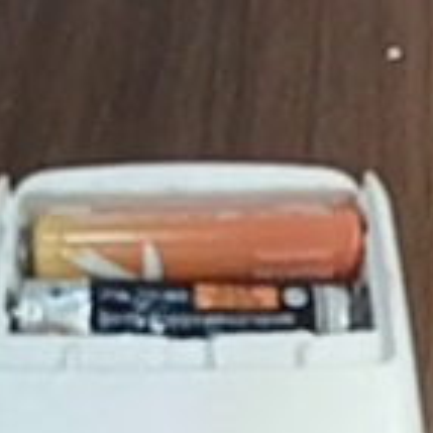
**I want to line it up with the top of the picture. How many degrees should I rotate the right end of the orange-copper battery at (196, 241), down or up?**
Turn it down by 1°.

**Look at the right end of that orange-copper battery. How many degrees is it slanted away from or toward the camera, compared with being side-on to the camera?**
Away by 3°.

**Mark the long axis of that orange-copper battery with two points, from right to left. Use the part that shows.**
(362, 238) and (31, 244)

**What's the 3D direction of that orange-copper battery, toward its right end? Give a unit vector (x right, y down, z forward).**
(1.00, -0.02, 0.06)

